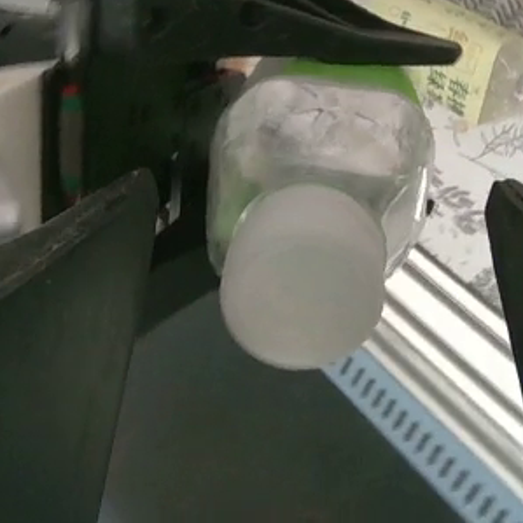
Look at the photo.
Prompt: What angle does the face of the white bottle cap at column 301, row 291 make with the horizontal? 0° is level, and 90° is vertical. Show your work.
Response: Normal (right, down, forward): [-0.04, 0.37, -0.93]
Up: [-0.67, 0.11, -0.73]
Result: 41°.

